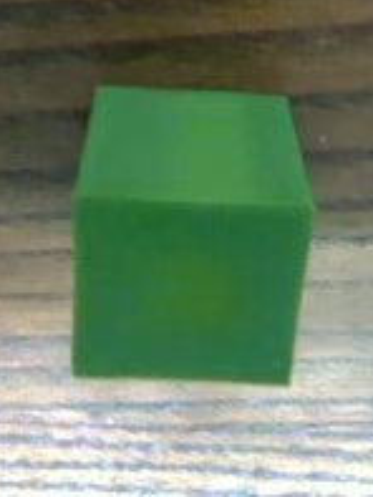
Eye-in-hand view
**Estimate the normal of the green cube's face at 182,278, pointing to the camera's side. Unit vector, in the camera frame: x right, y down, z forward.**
(0.01, 0.53, -0.85)

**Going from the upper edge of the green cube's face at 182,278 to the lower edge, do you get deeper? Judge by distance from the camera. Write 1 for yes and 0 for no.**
1

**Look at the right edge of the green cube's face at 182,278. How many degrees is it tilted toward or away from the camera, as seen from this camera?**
0 deg

